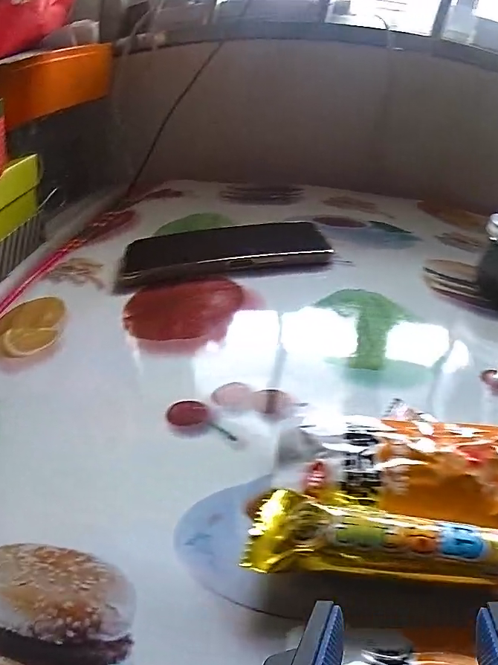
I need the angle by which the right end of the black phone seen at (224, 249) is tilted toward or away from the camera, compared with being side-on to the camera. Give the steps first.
Ends: right (332, 239); left (117, 271)
Axis, left to right (right, down, forward): [0.97, -0.15, 0.17]
Result: 8° away from the camera
